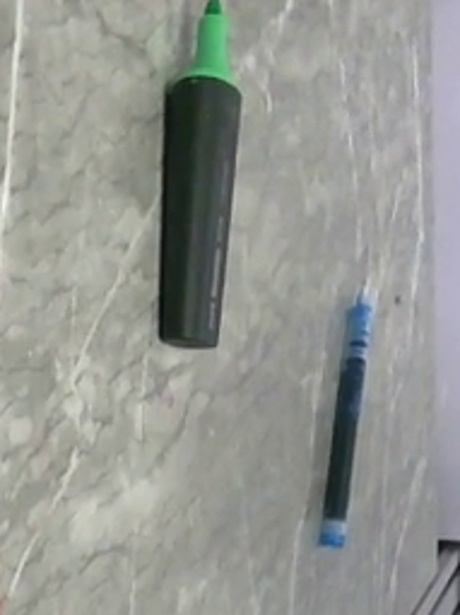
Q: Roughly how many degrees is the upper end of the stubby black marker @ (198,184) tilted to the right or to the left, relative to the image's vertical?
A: Right by 4 degrees
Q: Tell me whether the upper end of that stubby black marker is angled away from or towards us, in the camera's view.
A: Away
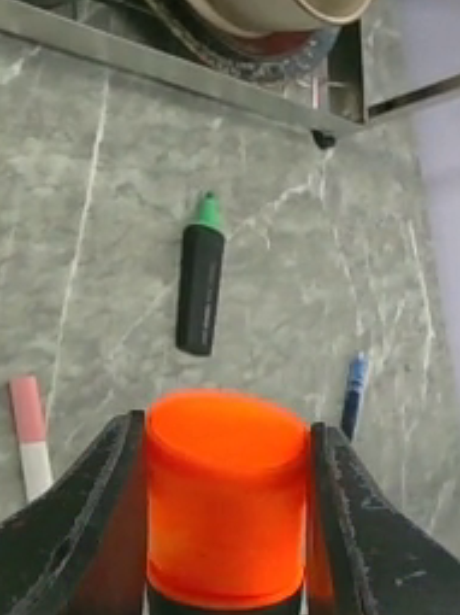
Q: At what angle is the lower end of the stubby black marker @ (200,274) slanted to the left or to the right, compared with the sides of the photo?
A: Left by 6 degrees
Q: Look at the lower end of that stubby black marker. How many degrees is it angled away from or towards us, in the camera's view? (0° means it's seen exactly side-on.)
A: Towards by 19 degrees
